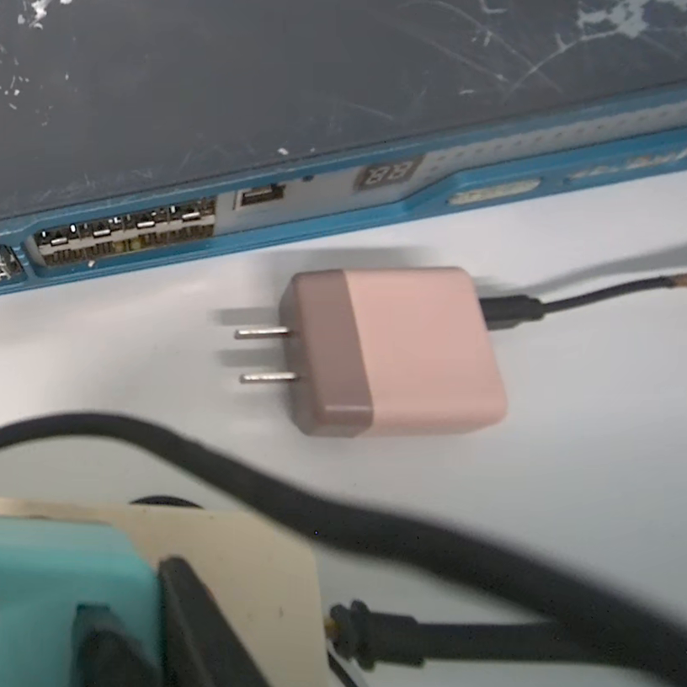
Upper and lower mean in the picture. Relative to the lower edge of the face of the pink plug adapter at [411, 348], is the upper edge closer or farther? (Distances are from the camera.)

farther

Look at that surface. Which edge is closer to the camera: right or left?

the left edge

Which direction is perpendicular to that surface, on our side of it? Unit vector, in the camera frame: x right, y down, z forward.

x=0.28, y=-0.29, z=-0.91

